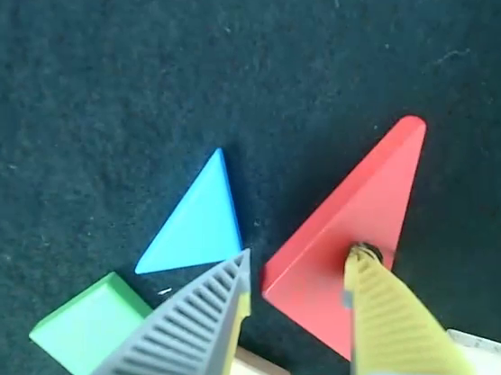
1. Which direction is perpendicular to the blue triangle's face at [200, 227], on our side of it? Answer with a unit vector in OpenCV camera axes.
(0.00, 0.39, -0.92)
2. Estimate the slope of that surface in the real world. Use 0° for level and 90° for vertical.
3 degrees
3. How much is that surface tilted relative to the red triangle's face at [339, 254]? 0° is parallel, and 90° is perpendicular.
4 degrees
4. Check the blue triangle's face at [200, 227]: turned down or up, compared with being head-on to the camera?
down
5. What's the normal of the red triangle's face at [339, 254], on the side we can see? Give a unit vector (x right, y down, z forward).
(0.04, 0.44, -0.90)
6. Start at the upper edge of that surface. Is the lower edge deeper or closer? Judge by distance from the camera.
deeper
